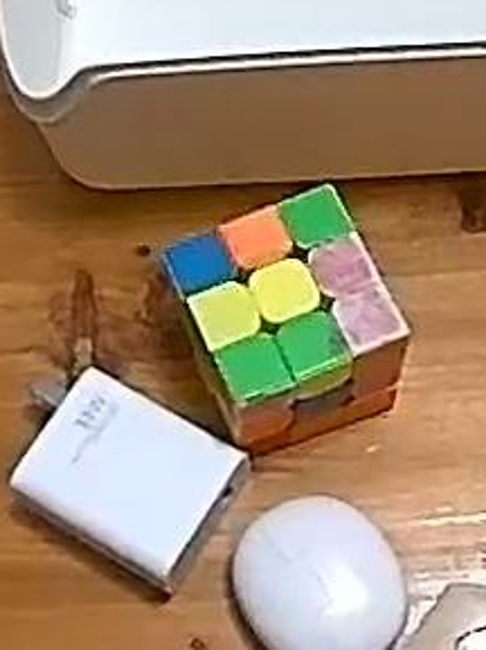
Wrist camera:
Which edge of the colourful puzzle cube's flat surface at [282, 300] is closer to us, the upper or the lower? Lower
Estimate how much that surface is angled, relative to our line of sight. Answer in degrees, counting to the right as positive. 0
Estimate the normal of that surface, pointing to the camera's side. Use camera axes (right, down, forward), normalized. (-0.03, -0.38, -0.92)
